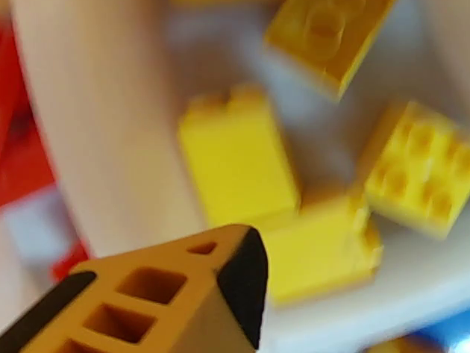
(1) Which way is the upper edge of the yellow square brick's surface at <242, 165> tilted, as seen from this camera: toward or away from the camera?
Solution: Toward the camera
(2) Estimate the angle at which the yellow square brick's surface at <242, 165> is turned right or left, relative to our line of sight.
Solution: 9 degrees left
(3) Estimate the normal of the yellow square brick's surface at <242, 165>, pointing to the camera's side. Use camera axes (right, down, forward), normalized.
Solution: [-0.17, 0.23, -0.96]
